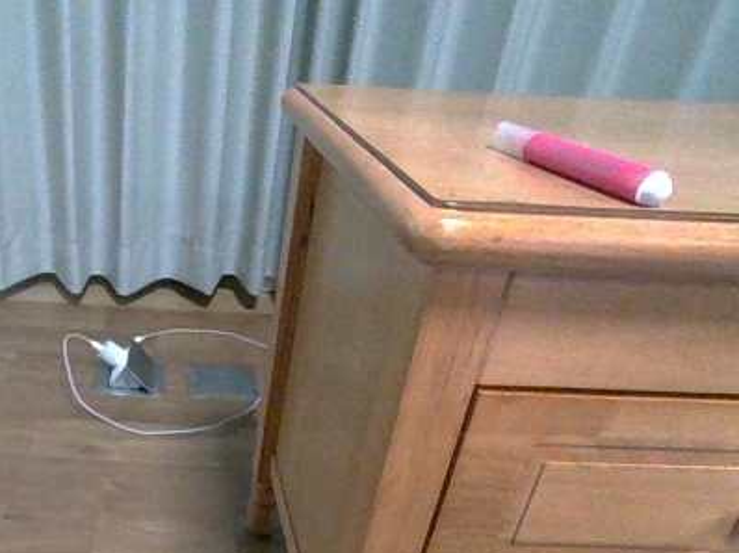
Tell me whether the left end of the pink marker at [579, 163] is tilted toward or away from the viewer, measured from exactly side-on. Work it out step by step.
Ends: left [495, 133]; right [670, 195]
Axis, right to left (right, down, forward): (-0.39, -0.35, 0.85)
Result: away from the viewer
